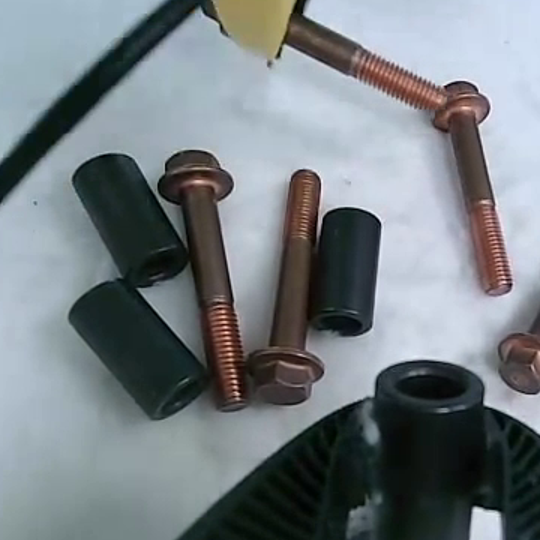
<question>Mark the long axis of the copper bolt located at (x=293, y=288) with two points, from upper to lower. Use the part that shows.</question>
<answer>(x=307, y=170) and (x=280, y=404)</answer>
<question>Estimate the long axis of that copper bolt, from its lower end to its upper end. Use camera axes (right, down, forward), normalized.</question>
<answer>x=0.12, y=-0.82, z=0.56</answer>
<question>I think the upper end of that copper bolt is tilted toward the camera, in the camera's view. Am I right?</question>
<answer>Nope</answer>
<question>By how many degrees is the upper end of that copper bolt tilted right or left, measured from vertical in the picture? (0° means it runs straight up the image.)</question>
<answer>Right by 7°</answer>
